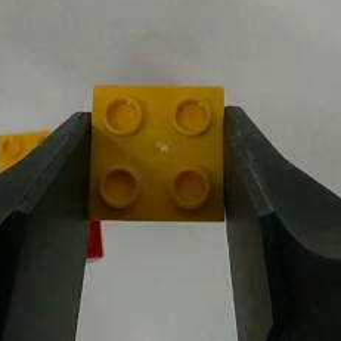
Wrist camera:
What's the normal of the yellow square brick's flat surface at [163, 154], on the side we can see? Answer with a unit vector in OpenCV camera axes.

[-0.05, -0.12, -0.99]

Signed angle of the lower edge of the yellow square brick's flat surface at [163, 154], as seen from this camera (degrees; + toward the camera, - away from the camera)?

8

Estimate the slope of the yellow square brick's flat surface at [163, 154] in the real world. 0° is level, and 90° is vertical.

34 degrees.

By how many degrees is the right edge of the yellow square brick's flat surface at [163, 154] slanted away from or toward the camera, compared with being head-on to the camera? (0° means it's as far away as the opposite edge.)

Toward the camera by 3 degrees.

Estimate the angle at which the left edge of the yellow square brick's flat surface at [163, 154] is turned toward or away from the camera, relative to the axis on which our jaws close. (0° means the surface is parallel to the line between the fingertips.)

Away from the camera by 1 degree.

